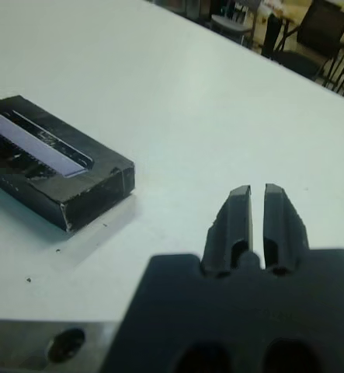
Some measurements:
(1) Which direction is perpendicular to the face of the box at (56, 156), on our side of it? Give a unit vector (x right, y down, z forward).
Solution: (0.03, -0.68, -0.74)
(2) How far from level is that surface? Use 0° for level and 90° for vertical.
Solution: 3 deg
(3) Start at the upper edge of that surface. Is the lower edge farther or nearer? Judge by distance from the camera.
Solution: Nearer
